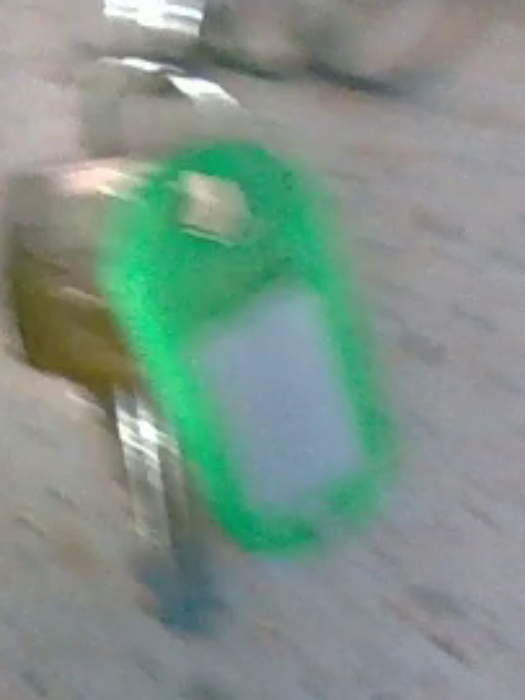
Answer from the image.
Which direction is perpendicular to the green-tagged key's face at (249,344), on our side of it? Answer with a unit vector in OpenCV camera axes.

(0.37, 0.26, -0.89)

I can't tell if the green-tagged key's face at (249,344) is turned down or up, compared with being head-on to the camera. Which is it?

Down.

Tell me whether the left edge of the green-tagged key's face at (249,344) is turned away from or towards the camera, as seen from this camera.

Towards the camera.

